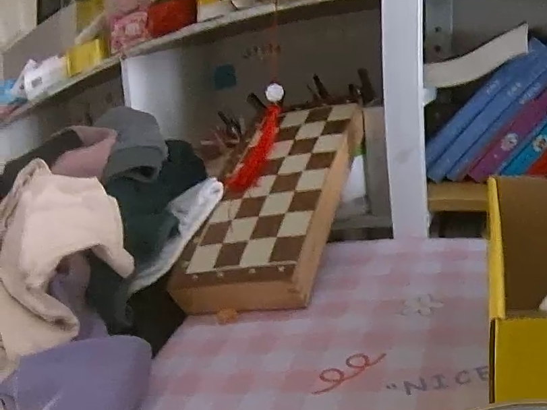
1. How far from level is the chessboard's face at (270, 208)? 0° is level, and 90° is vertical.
25°
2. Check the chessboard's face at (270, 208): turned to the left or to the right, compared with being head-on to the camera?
to the left
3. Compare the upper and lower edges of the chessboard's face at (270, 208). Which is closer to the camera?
the lower edge
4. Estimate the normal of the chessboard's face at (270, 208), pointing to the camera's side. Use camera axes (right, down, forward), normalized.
x=-0.35, y=-0.71, z=-0.61
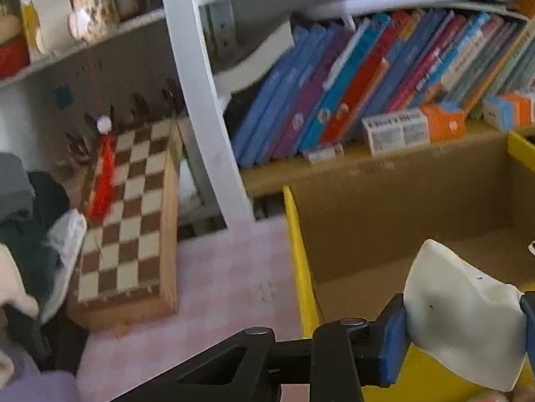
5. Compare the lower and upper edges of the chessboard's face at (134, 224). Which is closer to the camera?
the lower edge
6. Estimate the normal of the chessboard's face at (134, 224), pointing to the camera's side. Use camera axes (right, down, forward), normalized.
x=-0.26, y=-0.57, z=-0.78
